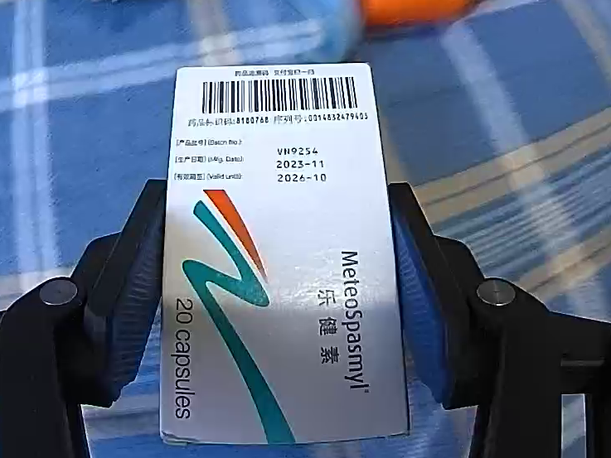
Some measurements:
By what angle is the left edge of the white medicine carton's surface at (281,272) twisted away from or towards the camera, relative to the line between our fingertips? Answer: towards by 1°
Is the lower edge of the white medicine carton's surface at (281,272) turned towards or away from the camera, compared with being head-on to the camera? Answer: towards
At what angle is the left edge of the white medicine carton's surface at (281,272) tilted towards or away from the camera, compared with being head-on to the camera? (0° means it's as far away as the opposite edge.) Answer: towards by 1°
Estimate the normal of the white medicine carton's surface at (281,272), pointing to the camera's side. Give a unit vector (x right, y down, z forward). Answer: (0.07, -0.23, -0.97)
